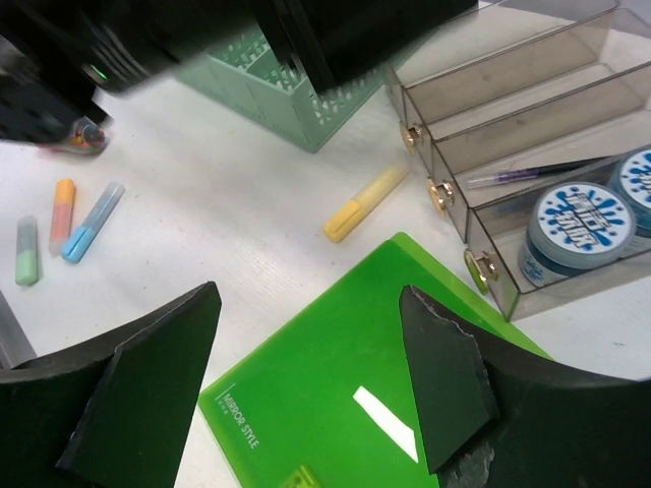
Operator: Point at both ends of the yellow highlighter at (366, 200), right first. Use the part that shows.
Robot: (407, 162) and (327, 237)
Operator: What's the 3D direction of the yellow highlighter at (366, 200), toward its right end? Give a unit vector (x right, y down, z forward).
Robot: [0.70, -0.66, 0.27]
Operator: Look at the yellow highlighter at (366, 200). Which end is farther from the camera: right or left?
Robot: The right end
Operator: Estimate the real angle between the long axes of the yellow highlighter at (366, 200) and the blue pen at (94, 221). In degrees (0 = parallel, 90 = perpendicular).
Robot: 27 degrees
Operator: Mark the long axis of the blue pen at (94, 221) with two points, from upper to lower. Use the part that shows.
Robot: (120, 183) and (67, 260)
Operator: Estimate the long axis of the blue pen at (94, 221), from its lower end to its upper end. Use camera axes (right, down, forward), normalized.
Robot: [0.31, -0.84, 0.46]
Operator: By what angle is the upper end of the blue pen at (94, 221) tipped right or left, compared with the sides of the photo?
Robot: 35 degrees right
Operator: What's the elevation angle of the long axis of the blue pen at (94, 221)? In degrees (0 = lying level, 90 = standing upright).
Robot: 3 degrees
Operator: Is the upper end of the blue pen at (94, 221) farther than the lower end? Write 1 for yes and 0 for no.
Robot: 1
